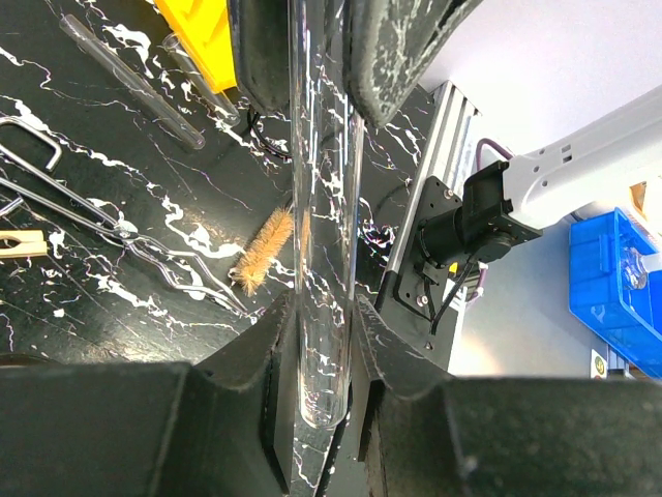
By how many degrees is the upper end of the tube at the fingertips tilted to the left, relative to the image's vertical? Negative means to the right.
1
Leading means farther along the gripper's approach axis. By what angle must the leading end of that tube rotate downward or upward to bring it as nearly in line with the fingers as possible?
Turn it downward by 70 deg
